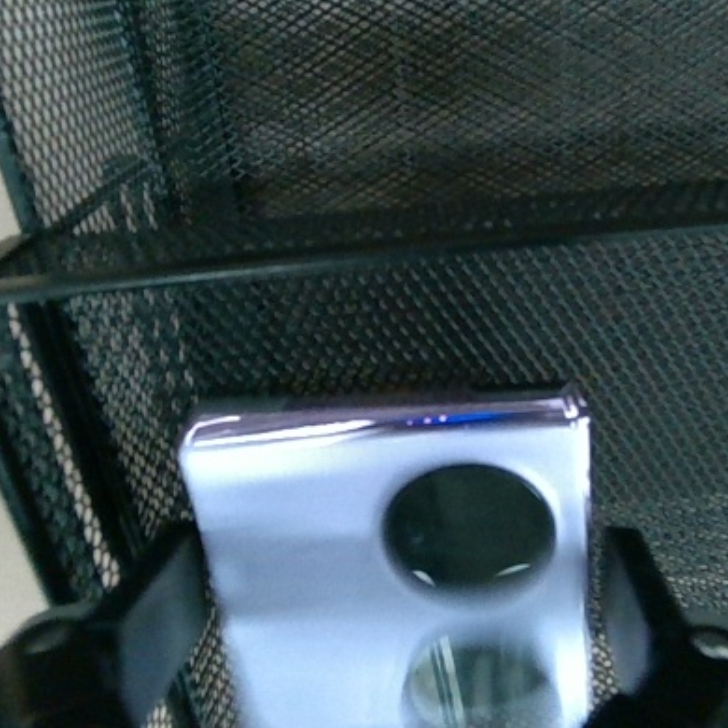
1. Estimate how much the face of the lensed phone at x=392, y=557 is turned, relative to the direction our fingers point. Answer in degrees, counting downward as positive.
6
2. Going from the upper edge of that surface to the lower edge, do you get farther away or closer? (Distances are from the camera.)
Farther away
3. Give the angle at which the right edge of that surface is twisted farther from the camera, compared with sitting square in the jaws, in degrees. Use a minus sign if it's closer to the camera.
0
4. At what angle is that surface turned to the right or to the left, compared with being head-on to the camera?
4 degrees to the left
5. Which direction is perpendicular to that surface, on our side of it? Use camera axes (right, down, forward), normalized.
[-0.11, 0.32, -0.94]
